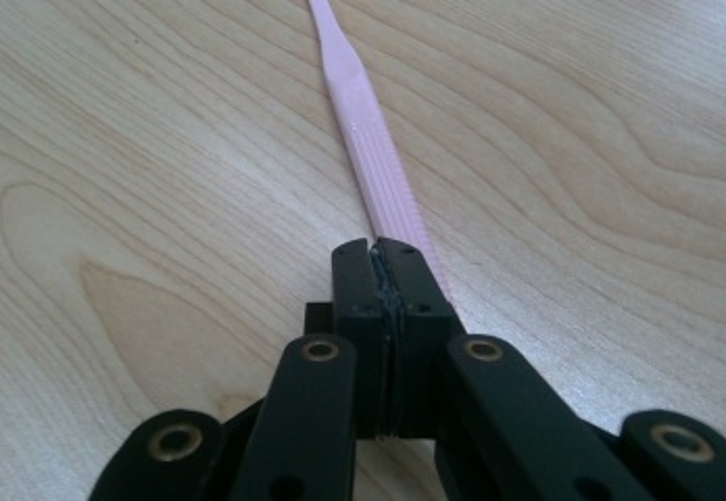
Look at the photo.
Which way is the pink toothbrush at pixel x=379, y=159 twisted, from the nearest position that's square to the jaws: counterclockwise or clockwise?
CCW
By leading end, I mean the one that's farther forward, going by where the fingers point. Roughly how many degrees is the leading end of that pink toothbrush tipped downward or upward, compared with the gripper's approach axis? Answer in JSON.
{"direction": "up", "degrees": 47}
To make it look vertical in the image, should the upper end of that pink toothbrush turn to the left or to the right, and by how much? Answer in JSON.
{"turn": "right", "degrees": 23}
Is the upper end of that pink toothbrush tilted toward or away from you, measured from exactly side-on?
Away
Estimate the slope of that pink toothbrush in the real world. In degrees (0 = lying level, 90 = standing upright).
1 degree
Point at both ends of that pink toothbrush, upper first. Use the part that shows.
x=312, y=0 and x=439, y=303
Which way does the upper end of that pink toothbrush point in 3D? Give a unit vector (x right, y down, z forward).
x=-0.31, y=-0.87, z=0.39
